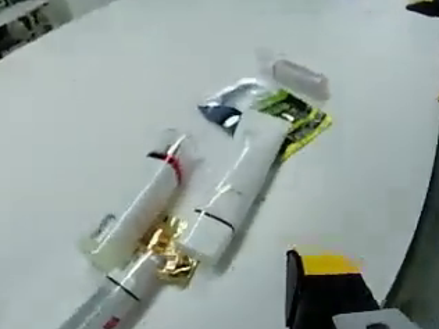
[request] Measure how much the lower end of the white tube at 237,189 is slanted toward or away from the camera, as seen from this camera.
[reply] toward by 38°
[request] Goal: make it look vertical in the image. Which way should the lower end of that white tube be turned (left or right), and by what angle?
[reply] turn it right by 29°
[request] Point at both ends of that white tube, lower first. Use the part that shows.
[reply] 195,258 and 274,116
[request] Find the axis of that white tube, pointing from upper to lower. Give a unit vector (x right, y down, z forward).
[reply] x=-0.43, y=0.67, z=-0.60
